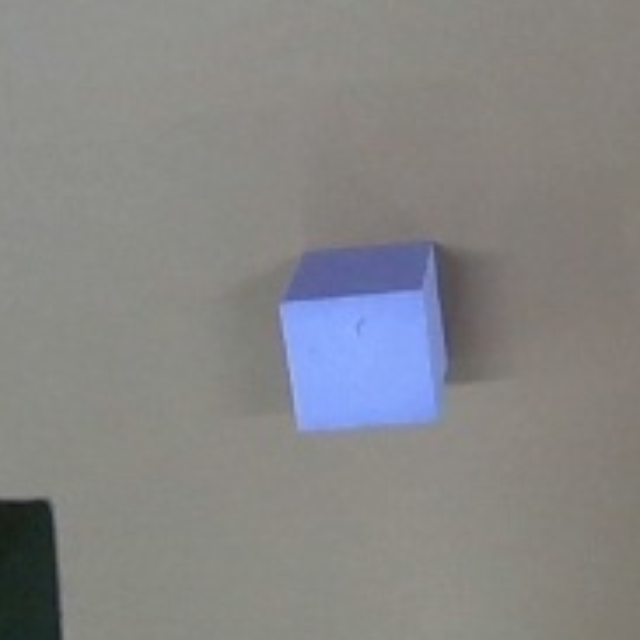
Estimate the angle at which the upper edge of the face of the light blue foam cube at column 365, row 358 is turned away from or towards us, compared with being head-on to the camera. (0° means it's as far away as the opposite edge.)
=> 24° towards
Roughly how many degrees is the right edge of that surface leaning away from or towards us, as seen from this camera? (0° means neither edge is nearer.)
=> 7° towards
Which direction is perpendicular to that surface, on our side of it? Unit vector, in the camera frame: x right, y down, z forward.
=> [-0.15, 0.38, -0.91]
